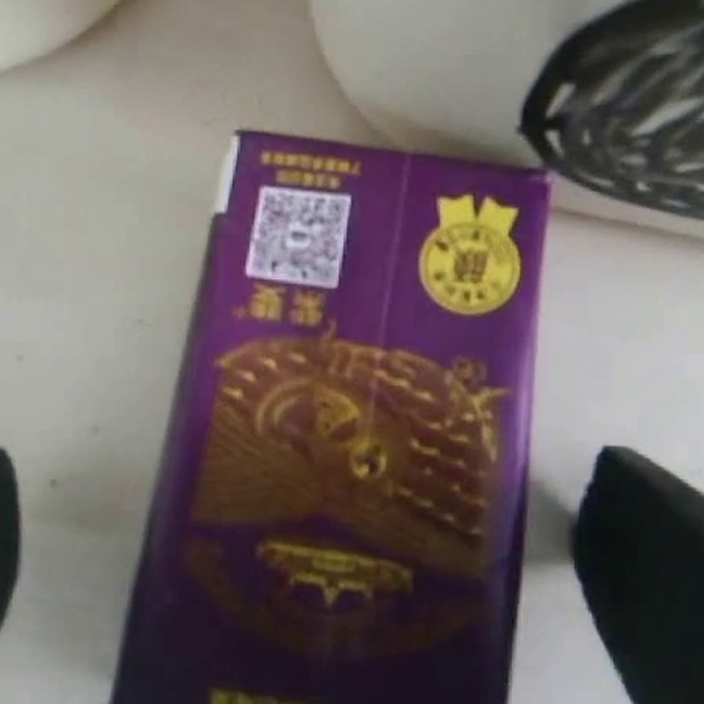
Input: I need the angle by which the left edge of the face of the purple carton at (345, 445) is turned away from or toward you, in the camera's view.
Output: away from me by 1 degree
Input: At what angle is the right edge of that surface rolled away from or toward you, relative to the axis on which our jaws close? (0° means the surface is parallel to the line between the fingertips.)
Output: toward me by 5 degrees
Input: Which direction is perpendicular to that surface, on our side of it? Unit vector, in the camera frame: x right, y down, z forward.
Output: [-0.01, -0.15, -0.99]
